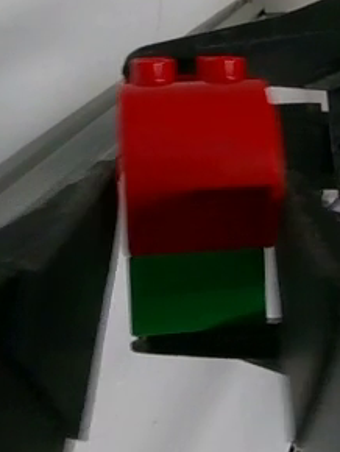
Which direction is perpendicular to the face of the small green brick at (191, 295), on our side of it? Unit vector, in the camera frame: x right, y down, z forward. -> x=0.02, y=0.46, z=-0.89
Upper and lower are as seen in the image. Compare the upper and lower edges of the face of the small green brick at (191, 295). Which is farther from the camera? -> Lower
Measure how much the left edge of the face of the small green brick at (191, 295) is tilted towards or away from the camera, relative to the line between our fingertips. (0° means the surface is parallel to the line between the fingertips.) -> 5° towards
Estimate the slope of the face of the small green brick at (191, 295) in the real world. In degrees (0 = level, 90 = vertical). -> 60°
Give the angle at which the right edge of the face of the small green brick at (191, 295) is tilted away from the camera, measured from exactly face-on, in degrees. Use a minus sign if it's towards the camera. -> 3
